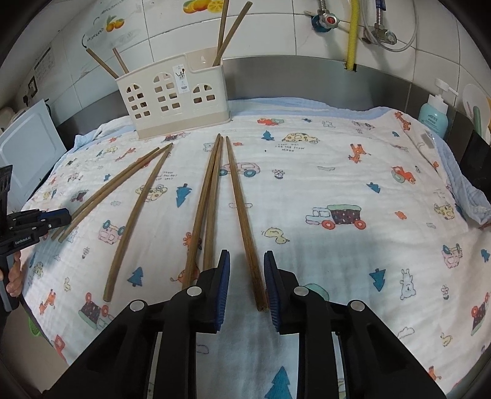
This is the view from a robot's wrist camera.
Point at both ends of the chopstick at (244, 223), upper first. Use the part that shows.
(226, 136) and (263, 310)
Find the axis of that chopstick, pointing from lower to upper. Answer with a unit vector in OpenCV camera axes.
(-0.17, -0.71, 0.69)
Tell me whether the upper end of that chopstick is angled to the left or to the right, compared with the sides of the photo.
left
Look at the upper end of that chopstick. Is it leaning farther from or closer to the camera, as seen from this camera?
farther
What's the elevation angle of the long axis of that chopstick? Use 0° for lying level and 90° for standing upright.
0 degrees
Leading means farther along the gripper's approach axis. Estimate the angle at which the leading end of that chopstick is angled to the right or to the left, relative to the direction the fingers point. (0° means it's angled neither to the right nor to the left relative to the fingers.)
11 degrees left
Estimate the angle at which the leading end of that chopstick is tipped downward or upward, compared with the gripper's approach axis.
34 degrees up
